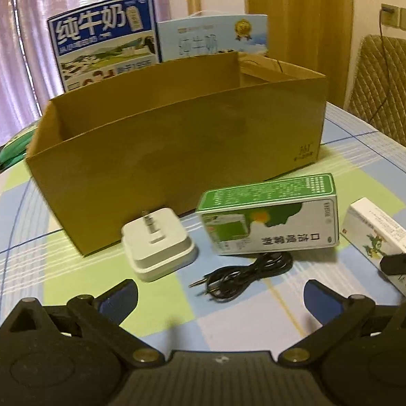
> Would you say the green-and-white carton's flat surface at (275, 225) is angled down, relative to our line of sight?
yes
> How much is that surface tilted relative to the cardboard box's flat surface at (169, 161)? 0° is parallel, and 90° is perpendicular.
41°
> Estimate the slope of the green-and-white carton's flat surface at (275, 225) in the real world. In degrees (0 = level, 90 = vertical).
85°
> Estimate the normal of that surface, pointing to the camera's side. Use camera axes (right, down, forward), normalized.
(-0.26, 0.60, -0.76)
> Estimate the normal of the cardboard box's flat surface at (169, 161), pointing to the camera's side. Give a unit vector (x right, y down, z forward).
(0.43, 0.58, -0.70)
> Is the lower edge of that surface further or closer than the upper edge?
further
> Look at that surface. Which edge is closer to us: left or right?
the left edge
